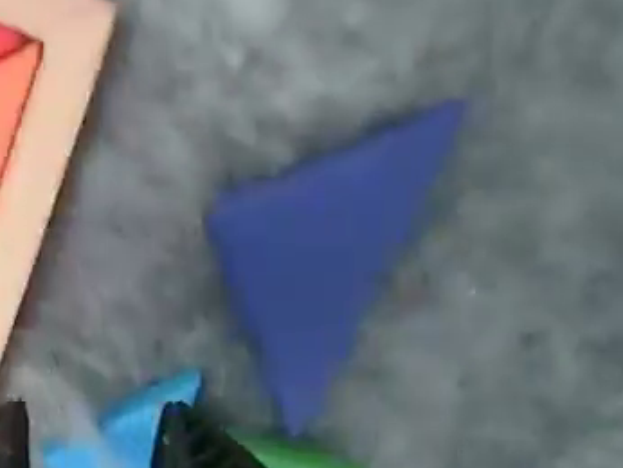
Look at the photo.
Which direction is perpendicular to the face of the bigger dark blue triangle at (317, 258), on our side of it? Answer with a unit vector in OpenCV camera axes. (0.31, 0.21, -0.93)
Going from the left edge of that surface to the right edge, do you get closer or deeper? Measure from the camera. deeper
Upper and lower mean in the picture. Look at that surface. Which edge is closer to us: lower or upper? upper
